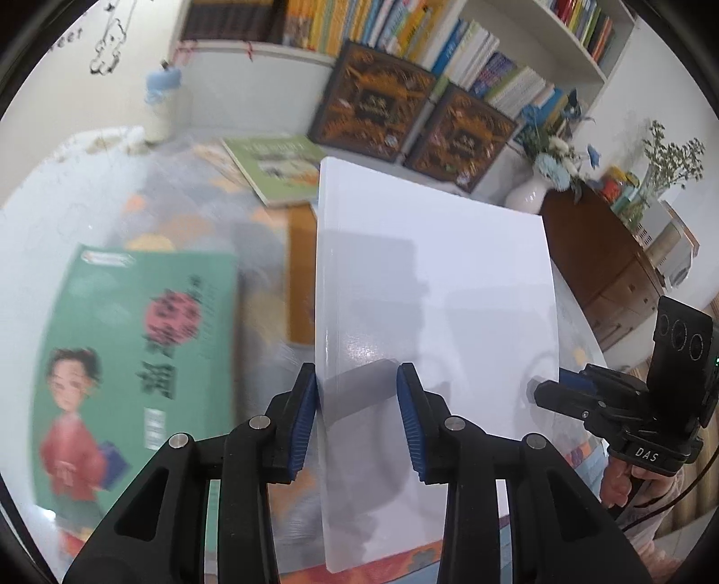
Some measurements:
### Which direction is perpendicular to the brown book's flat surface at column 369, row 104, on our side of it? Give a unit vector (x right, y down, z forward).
(0.16, 0.80, -0.58)

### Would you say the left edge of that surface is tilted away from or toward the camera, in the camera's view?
toward

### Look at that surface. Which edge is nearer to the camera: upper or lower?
the upper edge

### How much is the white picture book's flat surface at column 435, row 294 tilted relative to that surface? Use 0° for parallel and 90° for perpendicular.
62 deg

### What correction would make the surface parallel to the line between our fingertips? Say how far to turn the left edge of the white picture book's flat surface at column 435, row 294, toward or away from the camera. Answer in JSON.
{"turn": "away", "degrees": 12}

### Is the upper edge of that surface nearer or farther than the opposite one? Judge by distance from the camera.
farther

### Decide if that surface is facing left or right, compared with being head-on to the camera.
right

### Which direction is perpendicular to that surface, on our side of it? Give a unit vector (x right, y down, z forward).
(0.23, -0.15, -0.96)

